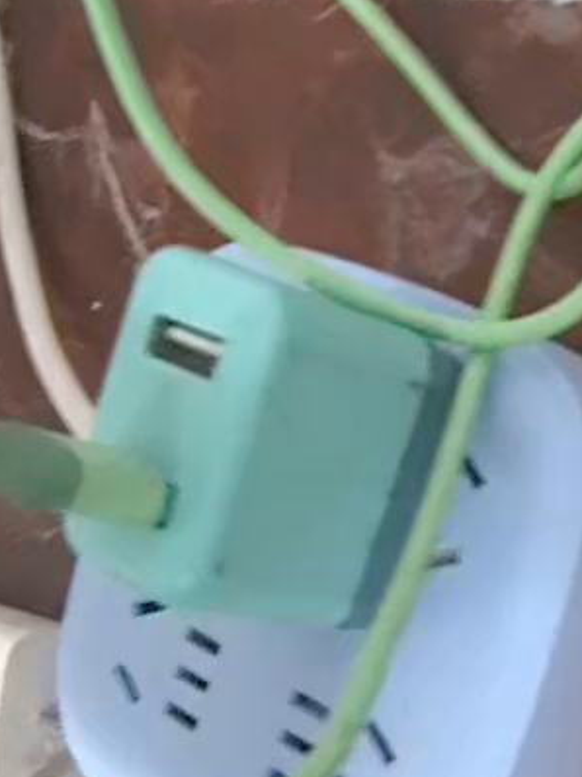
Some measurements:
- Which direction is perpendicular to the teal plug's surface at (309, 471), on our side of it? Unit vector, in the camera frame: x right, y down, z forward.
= [0.69, 0.27, -0.67]
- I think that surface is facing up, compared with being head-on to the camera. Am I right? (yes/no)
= no
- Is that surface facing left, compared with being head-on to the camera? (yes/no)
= no
